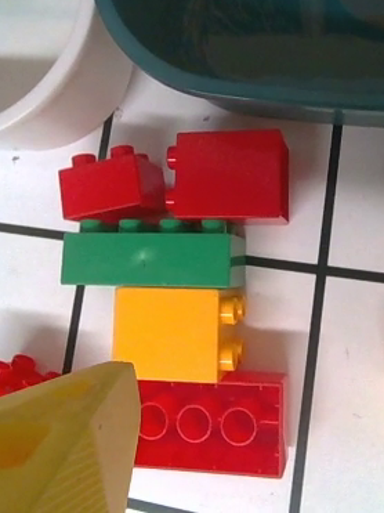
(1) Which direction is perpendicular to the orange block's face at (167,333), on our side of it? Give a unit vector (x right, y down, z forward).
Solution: [-0.27, -0.02, -0.96]
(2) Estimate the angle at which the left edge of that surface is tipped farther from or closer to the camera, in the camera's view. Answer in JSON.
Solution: {"direction": "farther", "degrees": 18}
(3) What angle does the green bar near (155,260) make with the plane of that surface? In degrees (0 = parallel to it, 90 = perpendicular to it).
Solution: 0 degrees
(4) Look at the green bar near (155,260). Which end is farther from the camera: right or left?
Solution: left
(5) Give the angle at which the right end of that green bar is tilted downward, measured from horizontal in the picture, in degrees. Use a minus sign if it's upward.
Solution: 1
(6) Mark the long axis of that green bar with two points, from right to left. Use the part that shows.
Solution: (244,261) and (62,258)
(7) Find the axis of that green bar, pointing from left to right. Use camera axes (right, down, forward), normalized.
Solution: [0.96, 0.02, -0.28]
